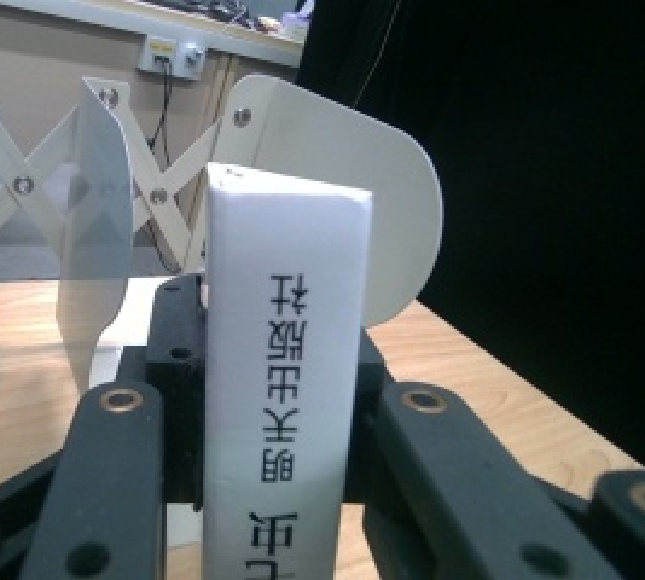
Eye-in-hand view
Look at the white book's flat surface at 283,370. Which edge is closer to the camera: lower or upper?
Upper
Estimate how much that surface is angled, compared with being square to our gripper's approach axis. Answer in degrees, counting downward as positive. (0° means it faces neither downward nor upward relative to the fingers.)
-4
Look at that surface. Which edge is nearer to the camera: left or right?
Left
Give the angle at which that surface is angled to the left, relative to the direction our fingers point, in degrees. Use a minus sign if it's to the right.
0
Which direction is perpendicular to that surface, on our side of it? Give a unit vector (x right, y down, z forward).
(0.23, 0.25, -0.94)
